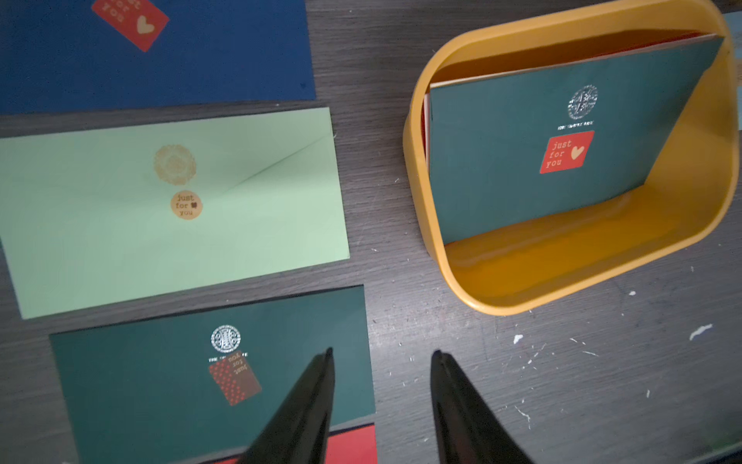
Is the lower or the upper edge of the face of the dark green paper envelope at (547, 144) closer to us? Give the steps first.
Normal (right, down, forward): x=0.26, y=0.54, z=-0.80
Result: Upper.

